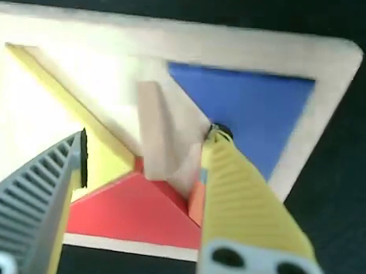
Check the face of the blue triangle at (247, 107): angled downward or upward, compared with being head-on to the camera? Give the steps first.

Normal (right, down, forward): [0.03, 0.68, -0.73]
Result: down

